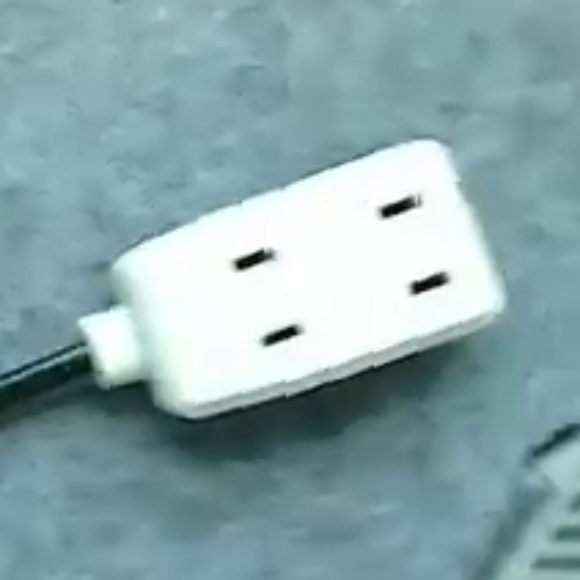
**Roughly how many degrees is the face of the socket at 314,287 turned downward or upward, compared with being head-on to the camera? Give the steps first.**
Normal (right, down, forward): [0.18, -0.03, -0.98]
Result: Up by 2°.

